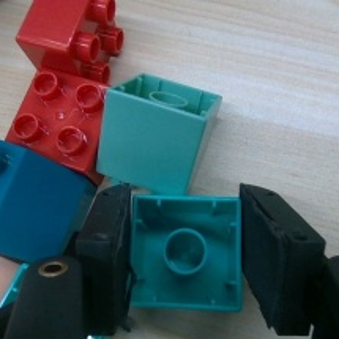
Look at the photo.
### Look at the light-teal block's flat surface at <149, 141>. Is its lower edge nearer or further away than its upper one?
further away

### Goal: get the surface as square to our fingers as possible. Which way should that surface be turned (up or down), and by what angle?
turn it up by 7°

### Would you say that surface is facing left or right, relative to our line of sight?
left

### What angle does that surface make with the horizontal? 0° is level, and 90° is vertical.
39°

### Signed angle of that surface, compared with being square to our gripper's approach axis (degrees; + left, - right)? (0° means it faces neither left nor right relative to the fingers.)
15

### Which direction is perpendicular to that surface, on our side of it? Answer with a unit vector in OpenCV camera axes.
x=-0.22, y=0.35, z=-0.91

